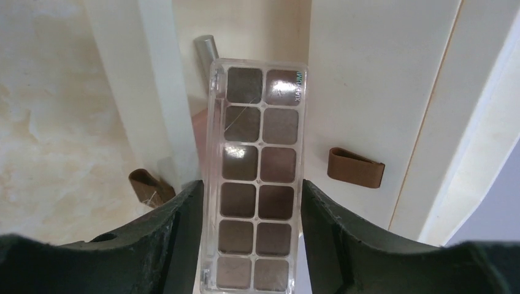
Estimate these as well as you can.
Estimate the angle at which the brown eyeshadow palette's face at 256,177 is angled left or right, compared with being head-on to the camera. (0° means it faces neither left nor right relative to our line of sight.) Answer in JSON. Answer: {"direction": "left", "degrees": 1}
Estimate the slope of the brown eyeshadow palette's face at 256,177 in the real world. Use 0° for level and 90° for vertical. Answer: 51 degrees
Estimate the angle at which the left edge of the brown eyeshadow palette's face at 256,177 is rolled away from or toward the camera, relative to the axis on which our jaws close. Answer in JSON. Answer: {"direction": "away", "degrees": 1}
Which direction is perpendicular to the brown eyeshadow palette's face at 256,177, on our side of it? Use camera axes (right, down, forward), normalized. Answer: [-0.01, 0.06, -1.00]
